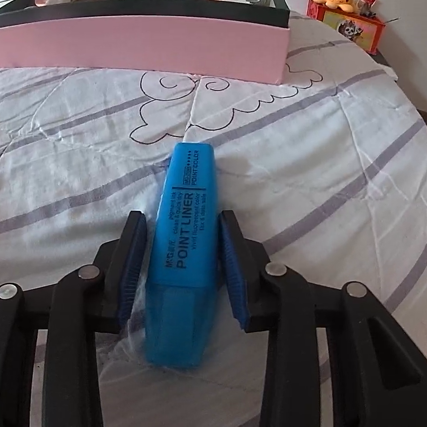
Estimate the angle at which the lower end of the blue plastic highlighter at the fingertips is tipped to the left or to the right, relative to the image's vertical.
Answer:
5° to the left.
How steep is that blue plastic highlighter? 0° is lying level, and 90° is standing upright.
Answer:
0°.
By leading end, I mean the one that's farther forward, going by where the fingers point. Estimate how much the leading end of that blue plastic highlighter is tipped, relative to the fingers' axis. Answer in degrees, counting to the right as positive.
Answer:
6
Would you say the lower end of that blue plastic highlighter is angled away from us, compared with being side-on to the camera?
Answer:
Nope.
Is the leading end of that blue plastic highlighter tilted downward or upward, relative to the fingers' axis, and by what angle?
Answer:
33° upward.
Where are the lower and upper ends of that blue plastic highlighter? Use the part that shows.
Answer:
(175,369) and (194,142)
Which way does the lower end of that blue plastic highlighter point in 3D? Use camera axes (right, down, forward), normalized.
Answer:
x=-0.01, y=0.87, z=-0.50
